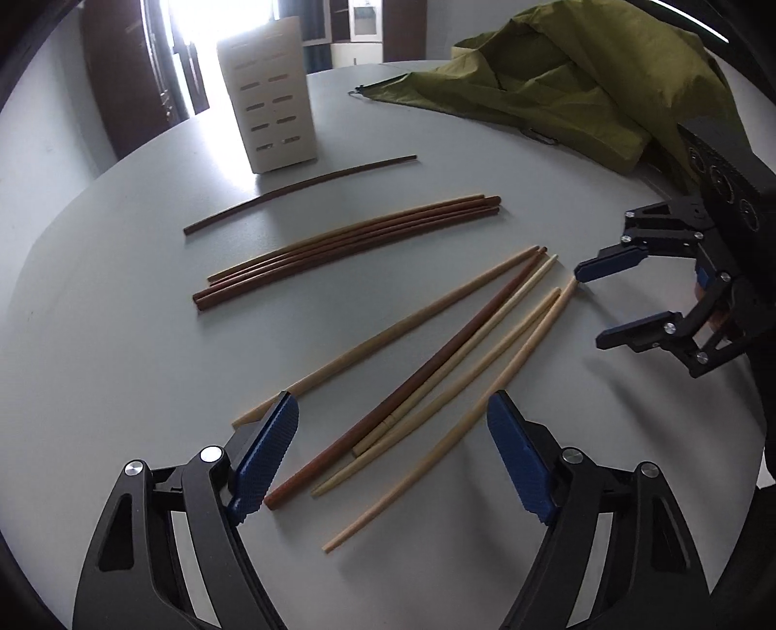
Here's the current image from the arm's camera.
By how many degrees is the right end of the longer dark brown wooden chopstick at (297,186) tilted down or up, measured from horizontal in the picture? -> 18 degrees up
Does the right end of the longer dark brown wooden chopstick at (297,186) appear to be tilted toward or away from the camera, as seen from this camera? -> Away from the camera
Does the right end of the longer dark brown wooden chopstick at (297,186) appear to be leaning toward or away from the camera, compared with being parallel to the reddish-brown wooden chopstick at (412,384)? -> Toward the camera
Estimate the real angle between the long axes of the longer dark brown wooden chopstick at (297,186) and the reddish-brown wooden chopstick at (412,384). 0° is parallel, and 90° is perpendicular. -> 13 degrees
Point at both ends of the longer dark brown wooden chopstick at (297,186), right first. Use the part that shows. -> (417,157) and (184,232)
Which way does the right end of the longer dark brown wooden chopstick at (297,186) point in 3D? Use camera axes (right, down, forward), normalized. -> x=0.86, y=-0.40, z=0.32
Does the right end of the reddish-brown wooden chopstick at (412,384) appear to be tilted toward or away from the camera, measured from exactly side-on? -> Away from the camera
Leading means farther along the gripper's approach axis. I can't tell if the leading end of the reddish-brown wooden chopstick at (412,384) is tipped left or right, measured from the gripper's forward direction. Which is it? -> Right
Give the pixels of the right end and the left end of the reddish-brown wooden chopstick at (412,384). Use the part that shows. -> (546,249) and (266,505)
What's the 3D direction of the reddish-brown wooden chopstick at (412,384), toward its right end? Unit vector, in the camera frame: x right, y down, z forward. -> x=0.73, y=-0.56, z=0.40
